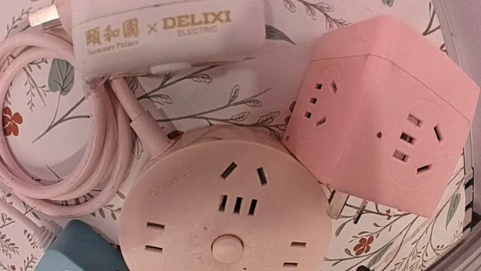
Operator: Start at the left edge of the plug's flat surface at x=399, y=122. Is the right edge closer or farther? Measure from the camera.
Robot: farther
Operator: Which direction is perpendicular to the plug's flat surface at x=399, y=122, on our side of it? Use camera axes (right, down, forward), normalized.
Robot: [0.10, 0.21, -0.97]
